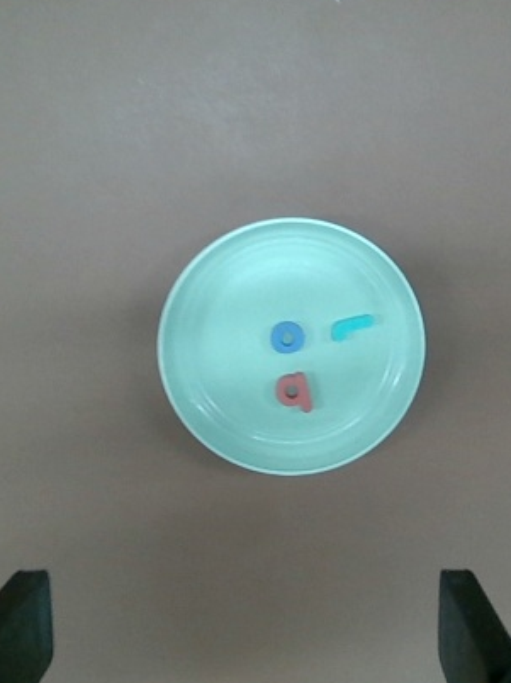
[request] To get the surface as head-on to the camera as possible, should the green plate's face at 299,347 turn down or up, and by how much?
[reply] Turn it up by 13°.
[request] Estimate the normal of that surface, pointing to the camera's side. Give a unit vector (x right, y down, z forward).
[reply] x=-0.03, y=0.21, z=-0.98
